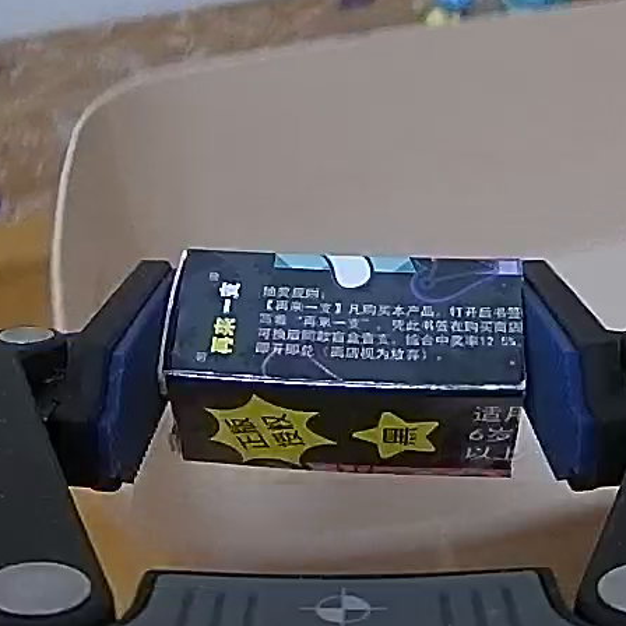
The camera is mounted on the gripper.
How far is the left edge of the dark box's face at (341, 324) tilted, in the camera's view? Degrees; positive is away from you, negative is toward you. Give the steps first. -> Normal (right, down, forward): x=-0.02, y=-0.54, z=-0.84
Result: 0
